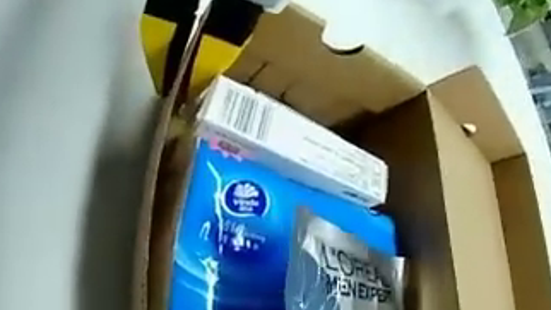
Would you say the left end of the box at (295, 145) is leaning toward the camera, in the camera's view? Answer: Yes
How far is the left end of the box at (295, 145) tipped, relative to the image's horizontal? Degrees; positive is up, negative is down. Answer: 26
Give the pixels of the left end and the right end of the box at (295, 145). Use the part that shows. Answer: (202, 100) and (388, 191)
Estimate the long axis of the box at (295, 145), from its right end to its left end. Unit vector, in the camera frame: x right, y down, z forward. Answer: [-0.85, -0.39, -0.36]
